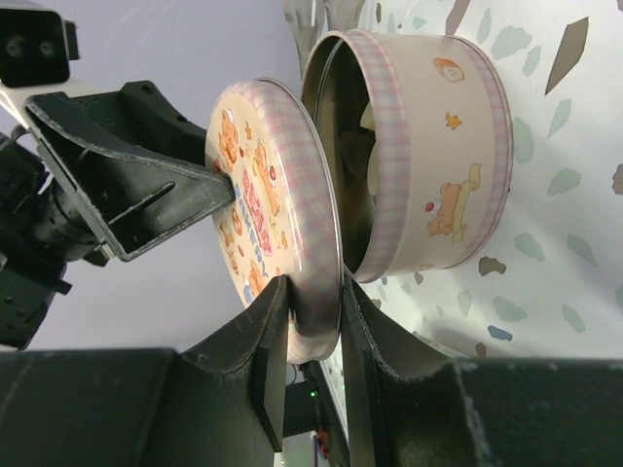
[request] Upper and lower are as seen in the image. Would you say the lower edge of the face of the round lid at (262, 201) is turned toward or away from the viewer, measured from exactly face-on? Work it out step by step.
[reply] Normal (right, down, forward): x=-0.89, y=0.21, z=-0.41
Result: Away.
